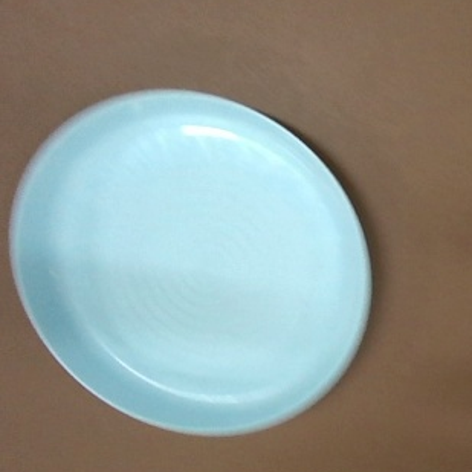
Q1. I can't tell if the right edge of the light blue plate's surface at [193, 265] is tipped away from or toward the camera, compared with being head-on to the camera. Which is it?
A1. Toward.

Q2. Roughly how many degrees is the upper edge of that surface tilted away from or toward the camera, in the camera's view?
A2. 12° toward.

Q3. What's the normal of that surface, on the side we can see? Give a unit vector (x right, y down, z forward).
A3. [-0.33, 0.14, -0.93]

